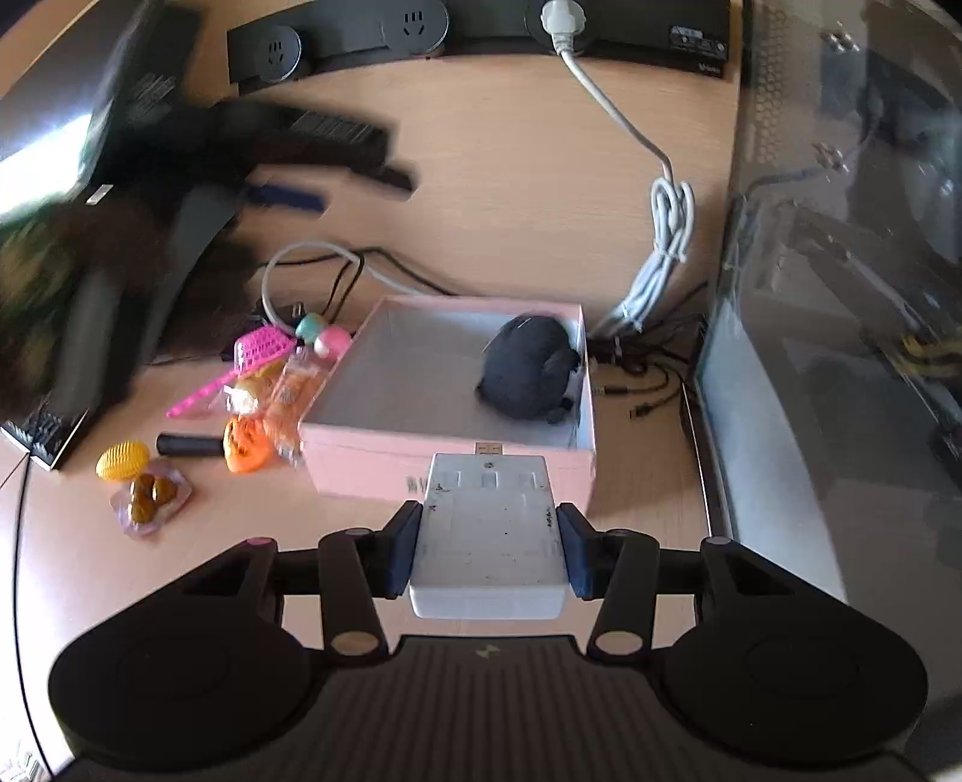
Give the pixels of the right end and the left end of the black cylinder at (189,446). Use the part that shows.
(224,447) and (155,445)

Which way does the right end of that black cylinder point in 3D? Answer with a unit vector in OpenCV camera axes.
[0.99, 0.02, 0.14]

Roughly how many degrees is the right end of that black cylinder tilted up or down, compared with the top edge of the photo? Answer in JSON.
{"direction": "down", "degrees": 2}

